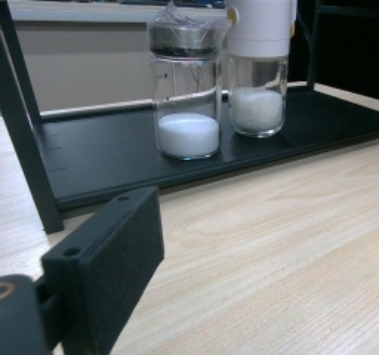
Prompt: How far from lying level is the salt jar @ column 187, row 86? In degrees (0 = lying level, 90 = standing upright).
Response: 88 deg

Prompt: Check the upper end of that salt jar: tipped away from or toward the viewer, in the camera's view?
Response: toward the viewer

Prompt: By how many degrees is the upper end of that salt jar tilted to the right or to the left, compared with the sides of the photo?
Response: to the left by 2 deg

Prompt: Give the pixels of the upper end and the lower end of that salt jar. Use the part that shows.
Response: column 184, row 4 and column 189, row 158

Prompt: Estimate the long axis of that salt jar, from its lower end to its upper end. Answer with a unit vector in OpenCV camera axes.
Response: [-0.03, -0.89, -0.45]

